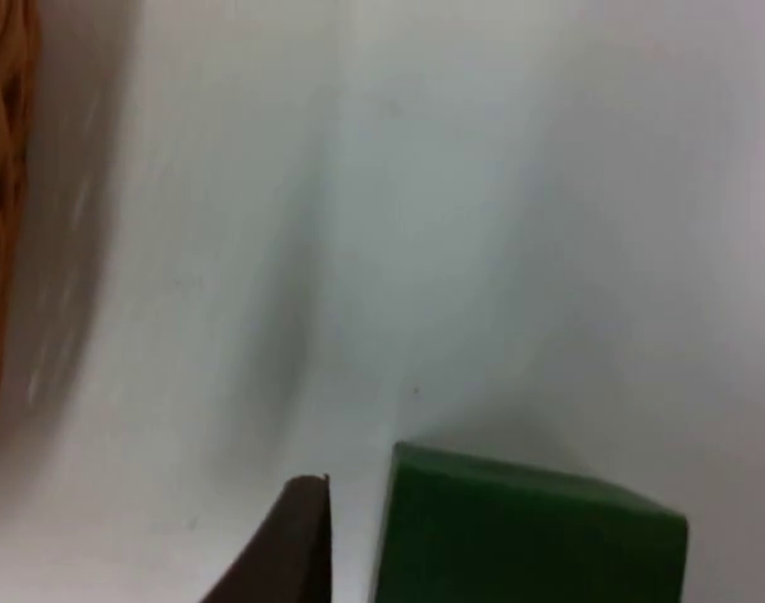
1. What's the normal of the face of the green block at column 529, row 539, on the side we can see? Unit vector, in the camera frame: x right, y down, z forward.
(-0.03, -0.24, -0.97)
